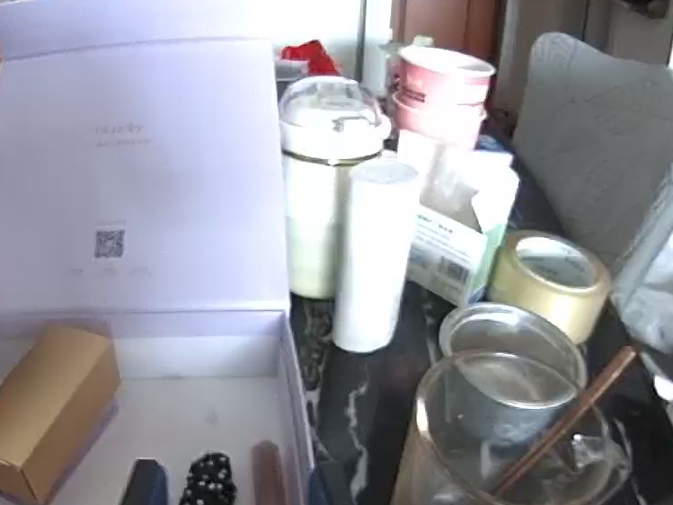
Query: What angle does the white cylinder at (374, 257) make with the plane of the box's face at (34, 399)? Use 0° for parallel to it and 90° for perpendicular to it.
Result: 87°
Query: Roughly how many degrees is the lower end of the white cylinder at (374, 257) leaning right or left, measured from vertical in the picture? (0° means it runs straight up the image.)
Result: Left by 9°
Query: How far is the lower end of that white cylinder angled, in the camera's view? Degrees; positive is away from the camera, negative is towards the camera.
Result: 31
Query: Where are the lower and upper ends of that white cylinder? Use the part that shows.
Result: (358, 353) and (387, 160)
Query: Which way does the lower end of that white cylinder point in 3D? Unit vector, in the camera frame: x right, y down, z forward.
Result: (-0.10, 0.86, 0.50)
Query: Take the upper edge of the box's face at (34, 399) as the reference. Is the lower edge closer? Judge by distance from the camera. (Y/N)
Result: Y
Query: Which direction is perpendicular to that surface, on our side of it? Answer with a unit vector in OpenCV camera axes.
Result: (0.12, -0.84, -0.53)
